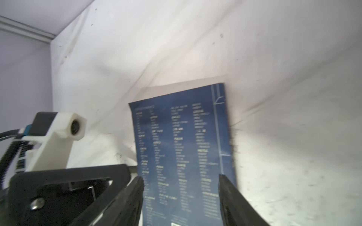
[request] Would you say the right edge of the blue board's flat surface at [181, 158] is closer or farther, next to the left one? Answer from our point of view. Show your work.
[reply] Normal (right, down, forward): x=-0.44, y=0.06, z=-0.90
Result: Closer.
